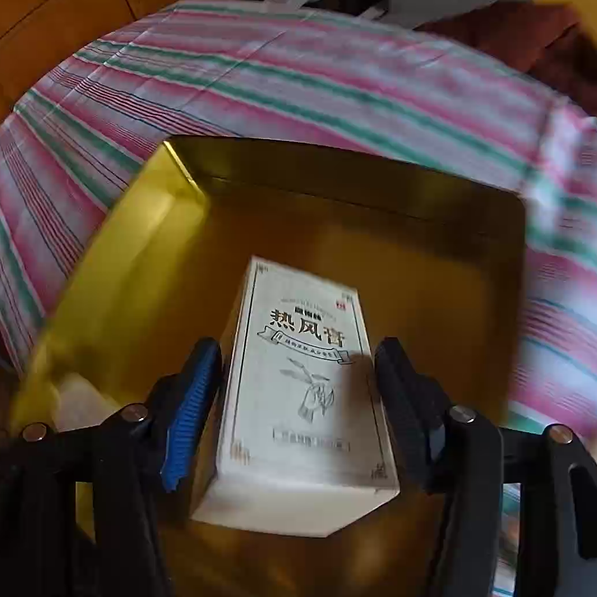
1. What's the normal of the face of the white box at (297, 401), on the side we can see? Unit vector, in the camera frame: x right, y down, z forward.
[0.33, -0.77, -0.54]
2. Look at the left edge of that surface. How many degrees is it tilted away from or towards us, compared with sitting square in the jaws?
towards by 19°
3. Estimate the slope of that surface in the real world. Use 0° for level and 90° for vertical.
45°
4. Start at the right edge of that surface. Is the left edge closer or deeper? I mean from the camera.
closer
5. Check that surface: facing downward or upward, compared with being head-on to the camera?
up
